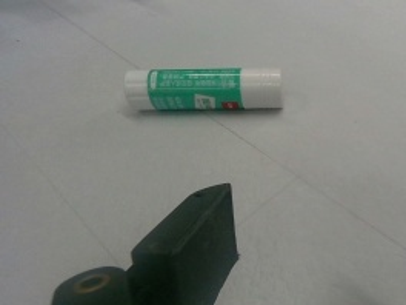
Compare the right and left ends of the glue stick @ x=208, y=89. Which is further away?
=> left
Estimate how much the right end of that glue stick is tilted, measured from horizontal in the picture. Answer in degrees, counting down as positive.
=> 0
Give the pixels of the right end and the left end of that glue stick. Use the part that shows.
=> x=281, y=88 and x=124, y=90
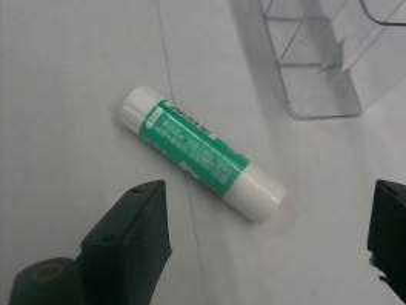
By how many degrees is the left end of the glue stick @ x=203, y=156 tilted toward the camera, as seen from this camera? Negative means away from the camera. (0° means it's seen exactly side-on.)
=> -8
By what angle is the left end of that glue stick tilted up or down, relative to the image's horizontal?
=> 36° up
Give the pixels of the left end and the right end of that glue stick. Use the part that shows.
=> x=125, y=99 and x=275, y=208
